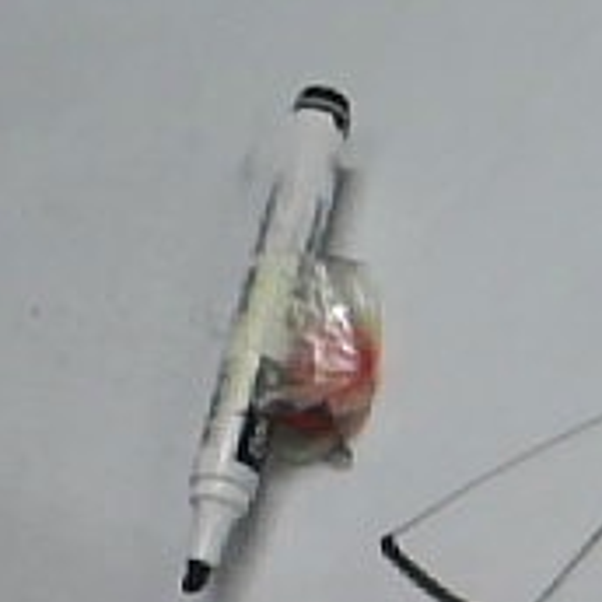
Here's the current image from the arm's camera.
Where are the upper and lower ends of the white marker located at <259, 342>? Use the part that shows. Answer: <328, 88> and <191, 591>
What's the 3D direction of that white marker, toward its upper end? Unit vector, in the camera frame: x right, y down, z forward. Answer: x=0.23, y=-0.83, z=0.50
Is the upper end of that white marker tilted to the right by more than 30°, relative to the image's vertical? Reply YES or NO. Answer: NO
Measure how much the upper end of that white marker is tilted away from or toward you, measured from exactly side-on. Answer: 29° away.
